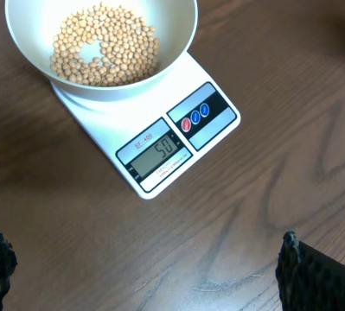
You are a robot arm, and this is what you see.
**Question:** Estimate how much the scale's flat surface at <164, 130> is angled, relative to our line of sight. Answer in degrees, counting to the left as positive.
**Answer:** -14

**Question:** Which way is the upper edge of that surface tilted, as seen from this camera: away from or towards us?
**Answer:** Away.

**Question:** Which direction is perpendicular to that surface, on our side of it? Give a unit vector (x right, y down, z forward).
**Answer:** [0.26, -0.18, -0.95]

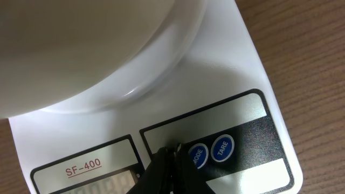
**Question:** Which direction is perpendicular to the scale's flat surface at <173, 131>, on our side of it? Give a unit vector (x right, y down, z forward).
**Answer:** [-0.11, 0.03, -0.99]

